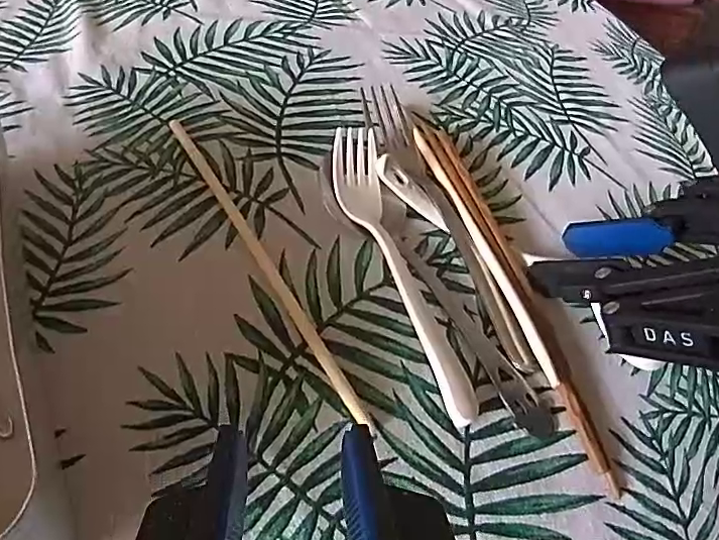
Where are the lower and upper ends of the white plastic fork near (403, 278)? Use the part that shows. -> (472, 424) and (329, 133)
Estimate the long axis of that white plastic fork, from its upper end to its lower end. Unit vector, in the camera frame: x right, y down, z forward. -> x=0.34, y=0.75, z=-0.56
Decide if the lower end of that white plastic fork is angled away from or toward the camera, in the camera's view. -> toward
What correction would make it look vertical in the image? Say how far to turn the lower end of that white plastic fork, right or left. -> turn it left by 26°
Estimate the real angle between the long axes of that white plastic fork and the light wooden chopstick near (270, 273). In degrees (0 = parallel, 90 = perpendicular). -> 12°
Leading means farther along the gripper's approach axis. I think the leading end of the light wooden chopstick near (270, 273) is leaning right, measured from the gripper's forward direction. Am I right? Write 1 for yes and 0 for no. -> 0
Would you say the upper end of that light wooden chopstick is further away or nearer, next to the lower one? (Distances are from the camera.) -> further away
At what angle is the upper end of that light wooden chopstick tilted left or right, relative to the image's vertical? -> left by 32°
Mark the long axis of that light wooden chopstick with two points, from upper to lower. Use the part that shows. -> (173, 119) and (368, 426)
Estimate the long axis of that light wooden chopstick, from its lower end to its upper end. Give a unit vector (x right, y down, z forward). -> x=-0.52, y=-0.71, z=0.47
